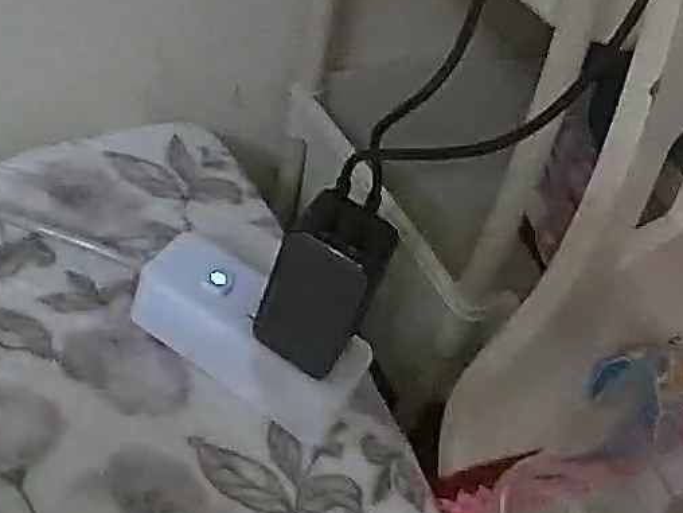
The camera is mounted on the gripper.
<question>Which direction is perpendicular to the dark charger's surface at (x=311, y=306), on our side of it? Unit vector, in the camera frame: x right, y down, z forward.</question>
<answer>[-0.33, 0.52, -0.79]</answer>
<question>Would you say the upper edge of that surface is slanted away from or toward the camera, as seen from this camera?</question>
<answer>Toward.</answer>
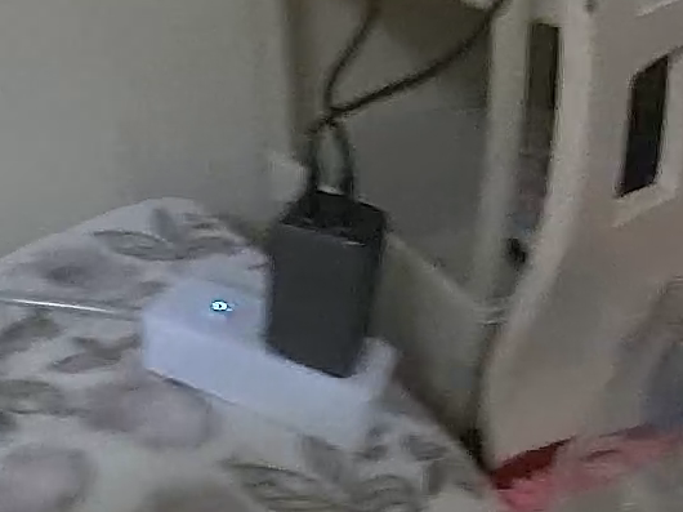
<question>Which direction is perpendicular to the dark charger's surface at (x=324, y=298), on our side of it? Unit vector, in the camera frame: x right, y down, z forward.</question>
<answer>[-0.23, 0.46, -0.86]</answer>
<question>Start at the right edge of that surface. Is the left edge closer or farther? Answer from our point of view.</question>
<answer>Farther.</answer>
